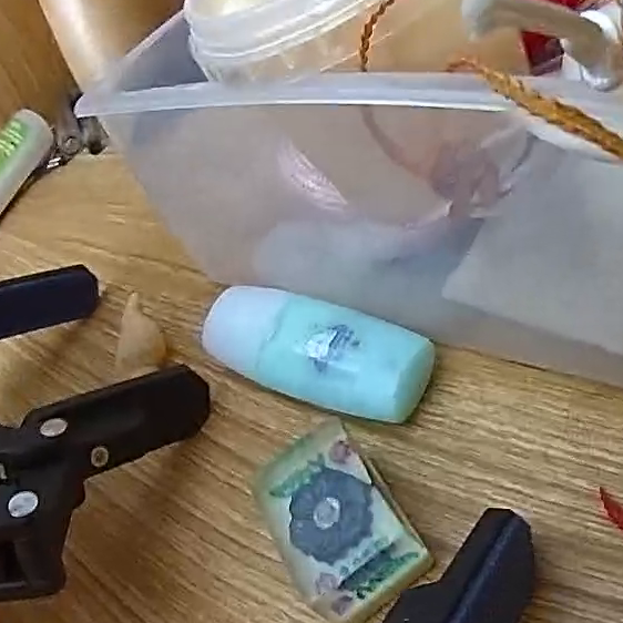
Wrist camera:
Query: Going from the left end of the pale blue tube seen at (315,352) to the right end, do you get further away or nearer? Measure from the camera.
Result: Nearer
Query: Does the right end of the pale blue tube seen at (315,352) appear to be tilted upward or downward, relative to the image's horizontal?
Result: Down
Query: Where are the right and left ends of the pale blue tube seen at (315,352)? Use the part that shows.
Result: (427,386) and (206,317)
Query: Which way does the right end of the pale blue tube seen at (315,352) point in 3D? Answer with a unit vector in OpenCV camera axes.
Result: x=0.73, y=0.19, z=-0.66
